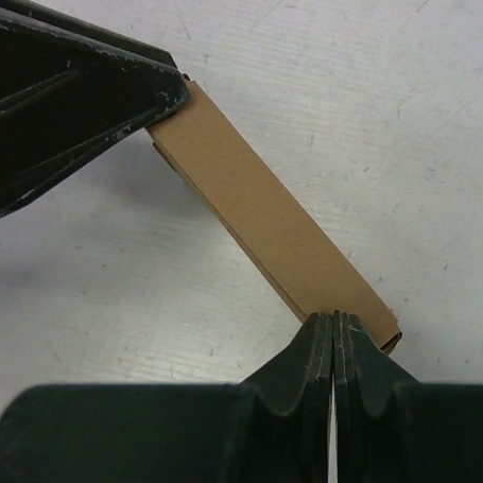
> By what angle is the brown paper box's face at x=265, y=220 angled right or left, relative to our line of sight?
2 degrees left.
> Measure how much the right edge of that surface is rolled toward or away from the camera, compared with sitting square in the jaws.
7 degrees away from the camera.
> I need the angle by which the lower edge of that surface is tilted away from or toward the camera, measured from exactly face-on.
14 degrees toward the camera.
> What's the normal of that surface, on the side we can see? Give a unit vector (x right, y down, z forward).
x=-0.09, y=-0.20, z=-0.98
